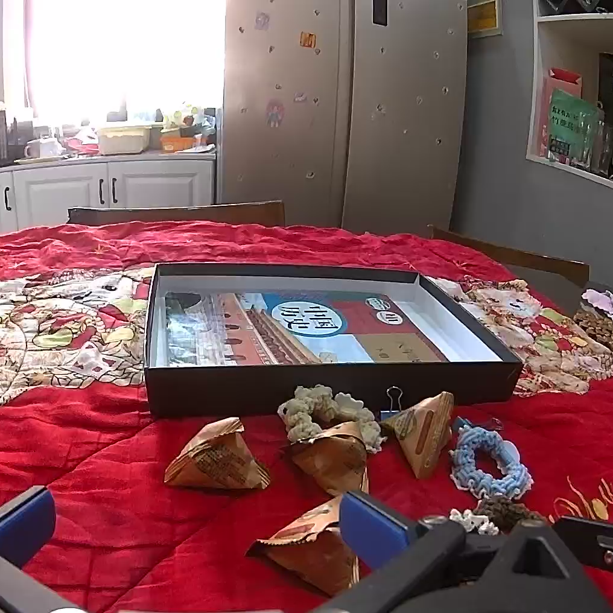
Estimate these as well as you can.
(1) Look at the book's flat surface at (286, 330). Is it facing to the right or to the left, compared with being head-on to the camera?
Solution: Right.
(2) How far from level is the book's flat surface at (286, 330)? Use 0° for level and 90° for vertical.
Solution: 1°.
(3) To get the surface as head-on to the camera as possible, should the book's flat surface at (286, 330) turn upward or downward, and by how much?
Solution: Turn it 62° down.
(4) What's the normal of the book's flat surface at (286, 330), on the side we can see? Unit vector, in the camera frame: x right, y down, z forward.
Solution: (0.13, -0.90, -0.41)
